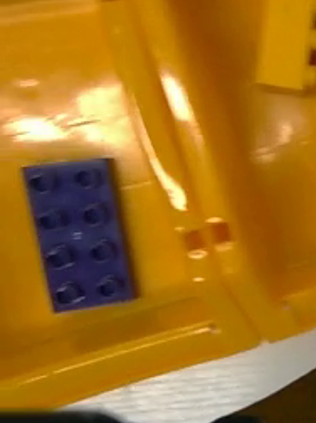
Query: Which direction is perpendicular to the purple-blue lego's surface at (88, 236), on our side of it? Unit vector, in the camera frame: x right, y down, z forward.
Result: (-0.22, 0.03, -0.98)
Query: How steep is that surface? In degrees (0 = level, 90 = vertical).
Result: 3°
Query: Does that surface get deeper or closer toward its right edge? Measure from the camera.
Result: closer
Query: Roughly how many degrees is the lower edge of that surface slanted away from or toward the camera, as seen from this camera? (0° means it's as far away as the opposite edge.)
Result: away by 4°
